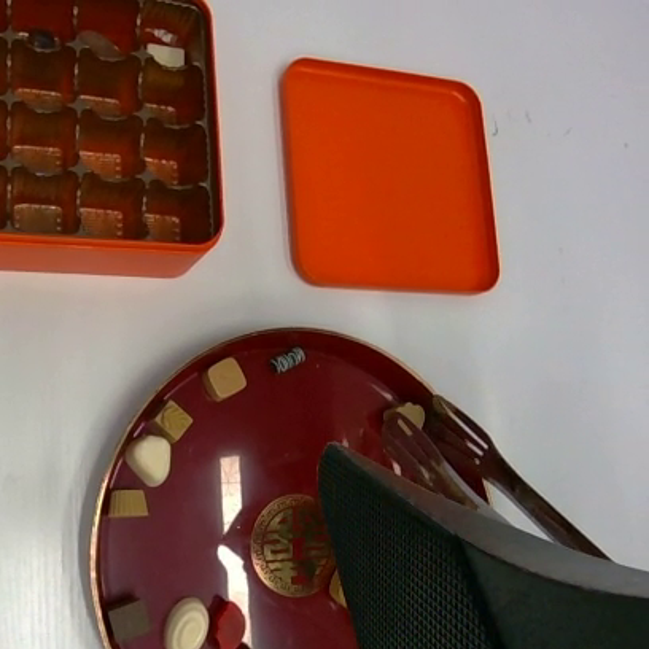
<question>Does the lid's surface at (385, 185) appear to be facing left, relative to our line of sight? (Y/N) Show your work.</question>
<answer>Normal (right, down, forward): x=0.51, y=-0.22, z=-0.83
Result: N</answer>
